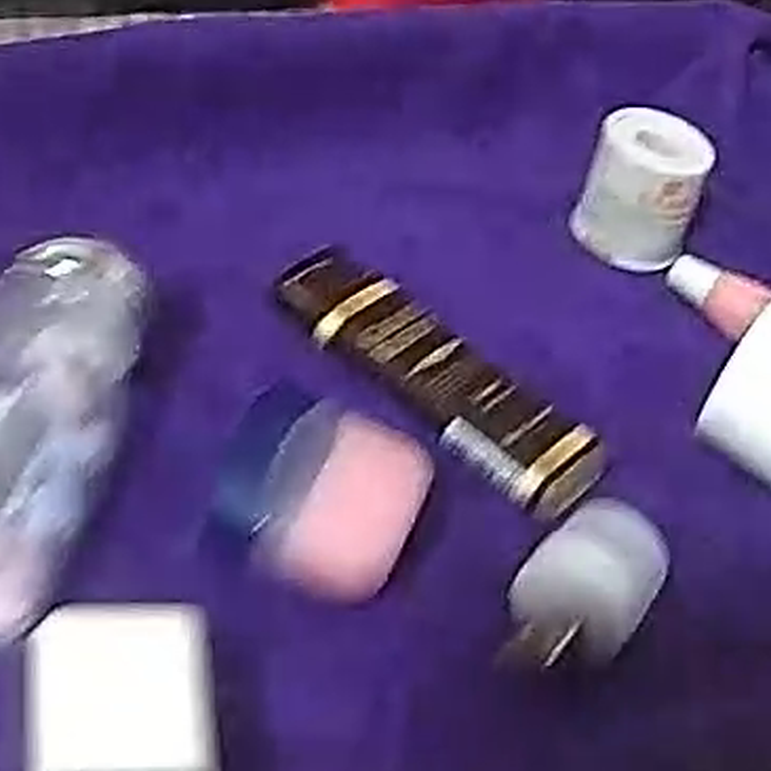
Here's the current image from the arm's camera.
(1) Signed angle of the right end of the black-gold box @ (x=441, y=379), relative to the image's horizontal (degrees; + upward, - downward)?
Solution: -38
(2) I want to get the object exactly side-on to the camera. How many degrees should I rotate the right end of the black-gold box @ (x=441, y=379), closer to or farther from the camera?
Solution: Turn it farther from the camera by 21°.
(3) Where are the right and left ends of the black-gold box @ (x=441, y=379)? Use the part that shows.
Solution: (x=590, y=499) and (x=289, y=262)
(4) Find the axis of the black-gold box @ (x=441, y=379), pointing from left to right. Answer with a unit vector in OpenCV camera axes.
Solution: [0.72, 0.58, -0.38]
